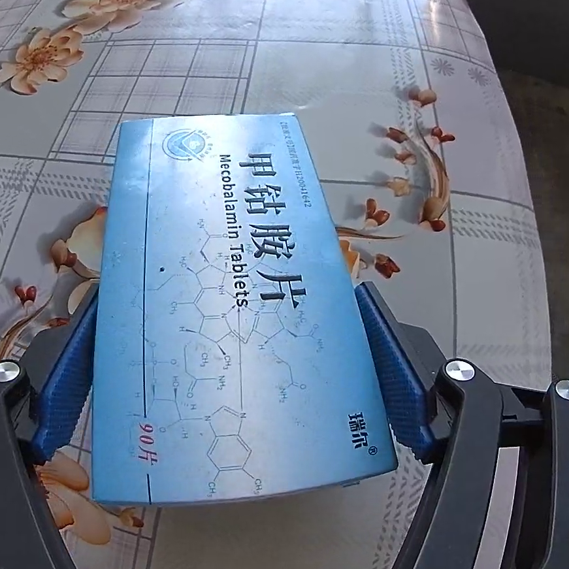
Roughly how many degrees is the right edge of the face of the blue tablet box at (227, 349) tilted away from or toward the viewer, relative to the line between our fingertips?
3° away
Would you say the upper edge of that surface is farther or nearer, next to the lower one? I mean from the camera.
Farther
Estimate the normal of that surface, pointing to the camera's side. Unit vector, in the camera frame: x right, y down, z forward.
x=0.14, y=-0.53, z=-0.84
